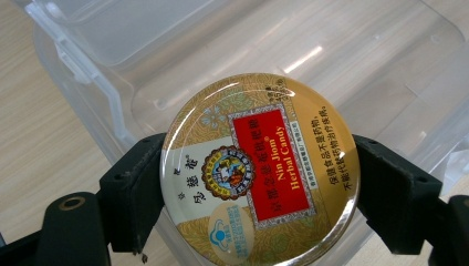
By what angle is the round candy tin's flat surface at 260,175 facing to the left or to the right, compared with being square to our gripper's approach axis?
Right by 1°.
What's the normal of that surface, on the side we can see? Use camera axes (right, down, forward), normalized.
x=0.02, y=-0.17, z=-0.99
